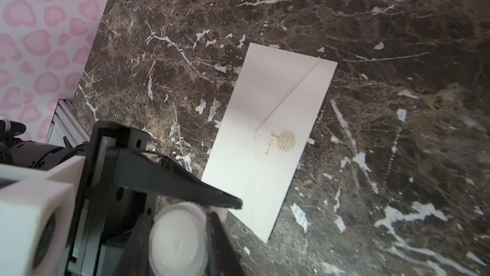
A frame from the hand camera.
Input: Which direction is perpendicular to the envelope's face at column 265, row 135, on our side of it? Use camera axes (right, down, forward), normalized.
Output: (-0.35, 0.02, -0.94)
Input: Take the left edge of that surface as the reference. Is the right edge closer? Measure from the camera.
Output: yes
